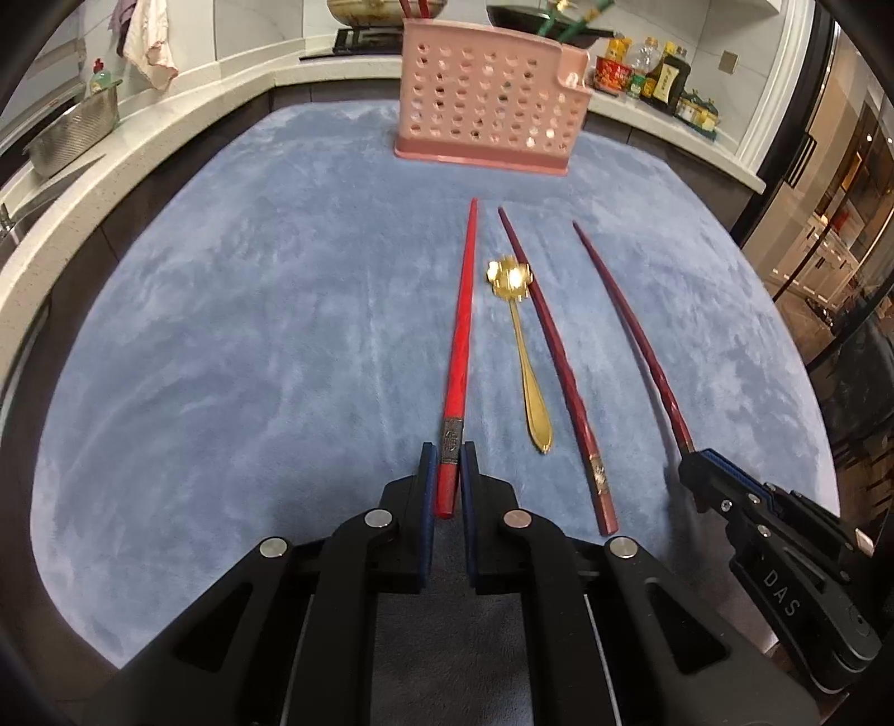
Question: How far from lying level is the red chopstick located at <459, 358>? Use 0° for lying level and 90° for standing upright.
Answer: 3°

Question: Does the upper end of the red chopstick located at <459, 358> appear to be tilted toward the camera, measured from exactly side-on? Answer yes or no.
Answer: No

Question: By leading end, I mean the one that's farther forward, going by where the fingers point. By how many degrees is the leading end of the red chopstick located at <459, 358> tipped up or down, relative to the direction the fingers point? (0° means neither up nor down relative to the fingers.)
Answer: Up by 39°

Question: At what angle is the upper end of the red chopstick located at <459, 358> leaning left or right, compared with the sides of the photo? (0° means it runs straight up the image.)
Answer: Right by 6°

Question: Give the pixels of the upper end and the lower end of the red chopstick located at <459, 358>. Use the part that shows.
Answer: <474, 198> and <443, 517>

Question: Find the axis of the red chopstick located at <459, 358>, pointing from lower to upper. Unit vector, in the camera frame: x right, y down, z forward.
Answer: (0.10, -0.80, 0.59)

